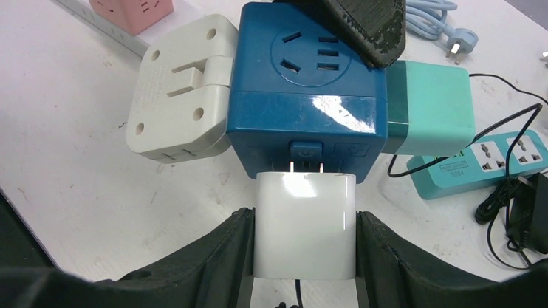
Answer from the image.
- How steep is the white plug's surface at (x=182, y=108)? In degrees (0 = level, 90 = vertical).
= 35°
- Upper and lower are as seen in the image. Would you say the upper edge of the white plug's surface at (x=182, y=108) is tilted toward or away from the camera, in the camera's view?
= Away
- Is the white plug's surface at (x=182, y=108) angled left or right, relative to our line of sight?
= Left
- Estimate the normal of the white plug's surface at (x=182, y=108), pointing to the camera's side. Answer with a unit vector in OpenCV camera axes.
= (-0.51, -0.33, -0.79)
